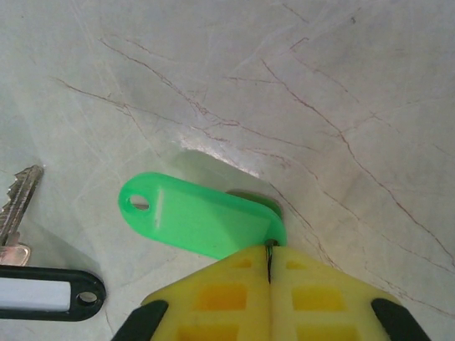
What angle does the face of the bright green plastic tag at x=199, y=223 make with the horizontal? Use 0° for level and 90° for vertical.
6 degrees
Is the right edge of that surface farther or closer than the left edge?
closer
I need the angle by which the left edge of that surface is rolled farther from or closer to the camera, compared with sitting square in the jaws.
10 degrees farther from the camera
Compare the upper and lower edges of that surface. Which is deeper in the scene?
the lower edge
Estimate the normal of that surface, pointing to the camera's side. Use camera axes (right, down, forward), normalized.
x=-0.28, y=0.34, z=-0.90
